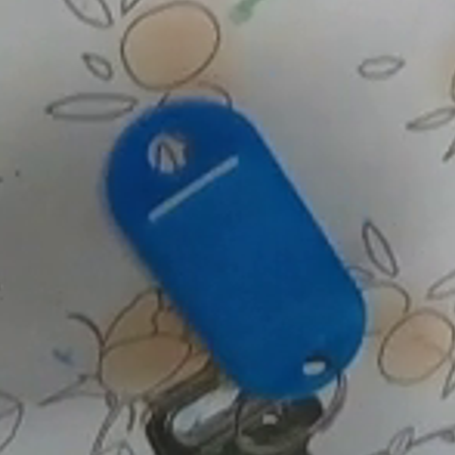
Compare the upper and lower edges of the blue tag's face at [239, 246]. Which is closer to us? the upper edge
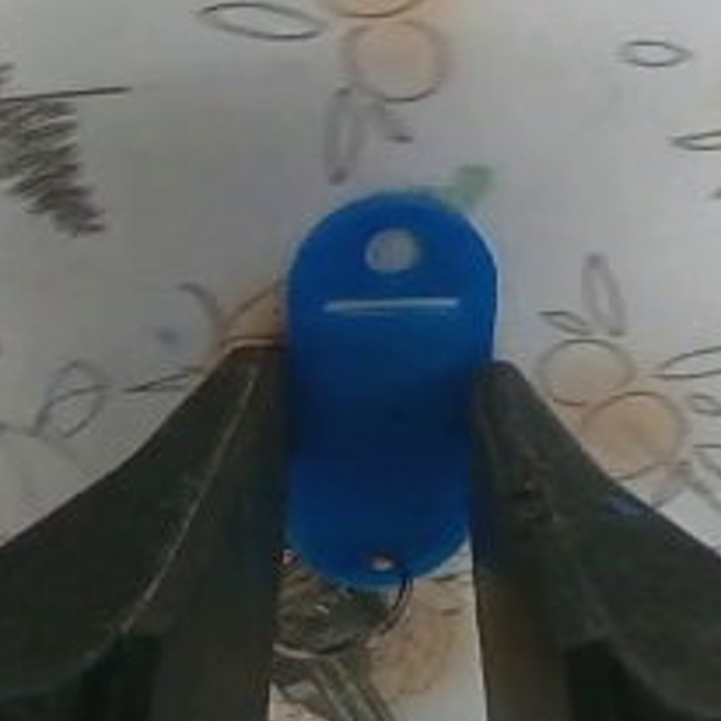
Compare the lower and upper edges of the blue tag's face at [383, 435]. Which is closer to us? the upper edge
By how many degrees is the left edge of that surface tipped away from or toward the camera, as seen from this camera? toward the camera by 2 degrees
